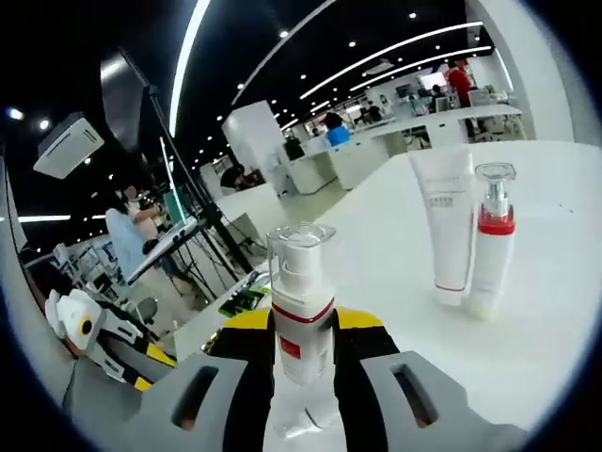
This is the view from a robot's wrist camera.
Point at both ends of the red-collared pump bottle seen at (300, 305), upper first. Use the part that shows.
(292, 224) and (310, 384)
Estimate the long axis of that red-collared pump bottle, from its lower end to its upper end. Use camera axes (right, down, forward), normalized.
(-0.08, -0.95, -0.29)
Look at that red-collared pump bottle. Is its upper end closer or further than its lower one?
Closer.
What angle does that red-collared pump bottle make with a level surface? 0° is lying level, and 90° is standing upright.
69°.
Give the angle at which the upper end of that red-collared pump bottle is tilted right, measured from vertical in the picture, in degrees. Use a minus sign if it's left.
-6
